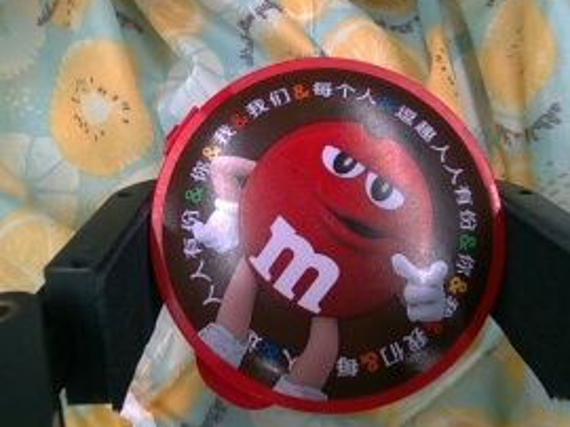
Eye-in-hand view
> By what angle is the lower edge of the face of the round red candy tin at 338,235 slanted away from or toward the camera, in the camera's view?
away by 3 degrees
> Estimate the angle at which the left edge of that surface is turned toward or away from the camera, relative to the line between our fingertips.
0 degrees
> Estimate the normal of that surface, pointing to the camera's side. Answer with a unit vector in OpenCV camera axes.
x=0.03, y=0.00, z=-1.00
